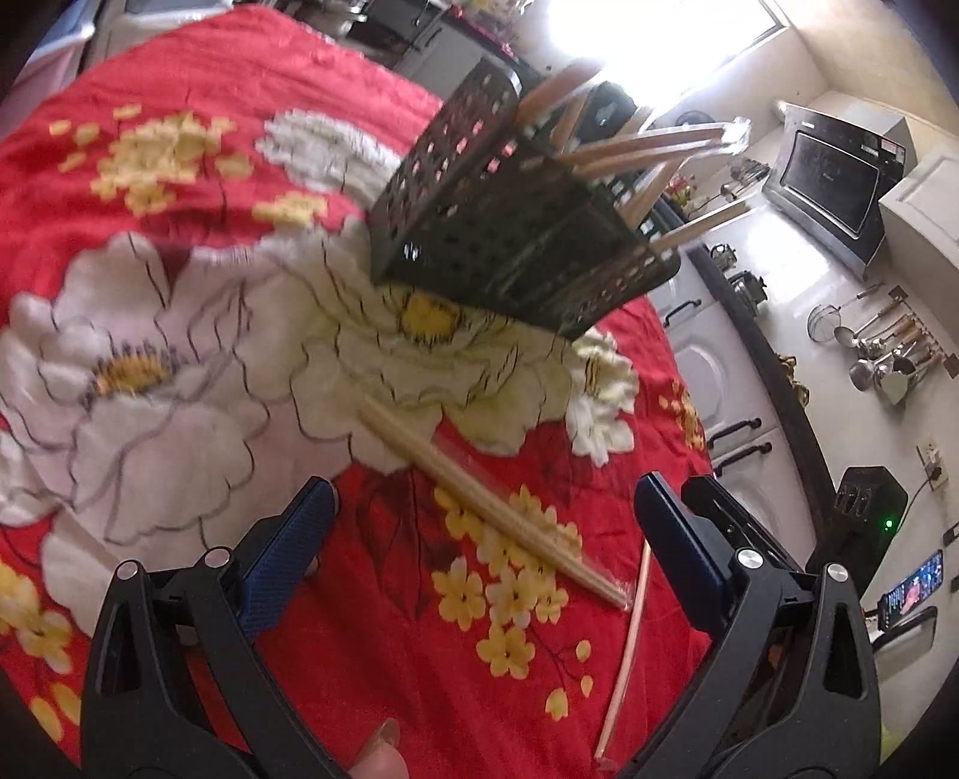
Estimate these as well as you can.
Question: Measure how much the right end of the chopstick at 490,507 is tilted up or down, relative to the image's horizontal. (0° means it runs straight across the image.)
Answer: down by 37 degrees

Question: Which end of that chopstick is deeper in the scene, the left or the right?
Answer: right

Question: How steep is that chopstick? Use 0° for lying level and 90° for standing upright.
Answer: 0 degrees

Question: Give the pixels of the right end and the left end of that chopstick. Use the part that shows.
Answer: 630,604 and 358,399

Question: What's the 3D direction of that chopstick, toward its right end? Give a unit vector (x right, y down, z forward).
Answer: [0.71, 0.66, 0.26]

